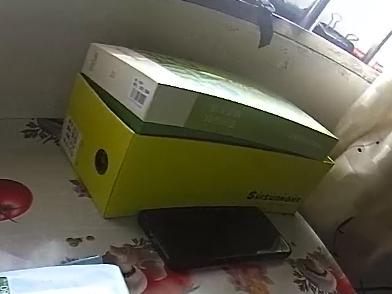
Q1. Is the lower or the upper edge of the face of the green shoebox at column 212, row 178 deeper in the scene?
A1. the lower edge

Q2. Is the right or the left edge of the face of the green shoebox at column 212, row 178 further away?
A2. the right edge

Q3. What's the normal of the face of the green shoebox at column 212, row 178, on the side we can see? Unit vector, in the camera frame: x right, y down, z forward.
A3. [0.46, 0.58, -0.67]

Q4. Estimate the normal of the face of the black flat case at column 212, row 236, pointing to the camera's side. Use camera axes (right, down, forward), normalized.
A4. [0.39, -0.81, -0.44]

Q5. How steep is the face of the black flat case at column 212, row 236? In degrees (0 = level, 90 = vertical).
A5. 1 degree

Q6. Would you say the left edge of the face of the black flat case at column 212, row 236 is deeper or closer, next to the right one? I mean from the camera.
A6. closer

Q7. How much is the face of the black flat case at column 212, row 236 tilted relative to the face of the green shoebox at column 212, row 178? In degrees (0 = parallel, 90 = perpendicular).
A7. 90 degrees

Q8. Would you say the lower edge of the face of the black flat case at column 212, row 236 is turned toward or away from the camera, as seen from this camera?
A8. toward the camera

